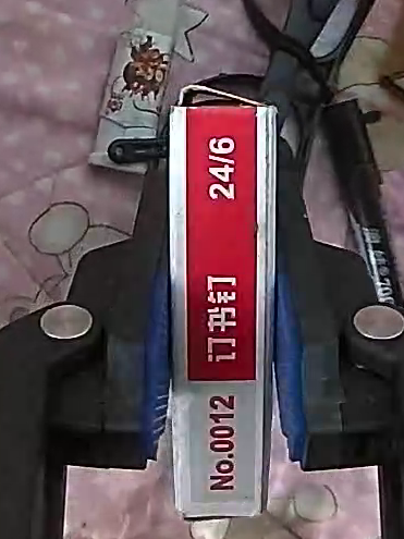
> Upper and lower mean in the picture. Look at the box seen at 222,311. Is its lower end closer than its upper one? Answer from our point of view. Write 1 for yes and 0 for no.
0
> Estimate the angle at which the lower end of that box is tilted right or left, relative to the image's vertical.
2° right
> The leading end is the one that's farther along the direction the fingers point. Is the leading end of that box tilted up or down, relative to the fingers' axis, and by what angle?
68° up
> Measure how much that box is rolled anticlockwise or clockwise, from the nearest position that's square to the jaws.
2° anticlockwise
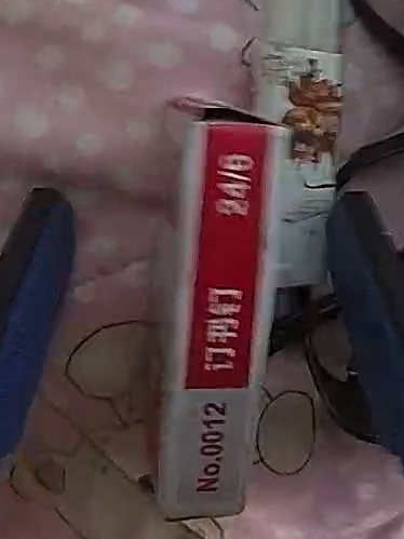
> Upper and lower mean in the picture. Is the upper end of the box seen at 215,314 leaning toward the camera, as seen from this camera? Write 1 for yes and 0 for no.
1
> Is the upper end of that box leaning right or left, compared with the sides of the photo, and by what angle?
5° right
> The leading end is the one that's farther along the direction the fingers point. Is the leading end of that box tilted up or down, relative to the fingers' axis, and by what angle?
70° up
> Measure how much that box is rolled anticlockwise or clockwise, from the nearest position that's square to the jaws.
4° clockwise
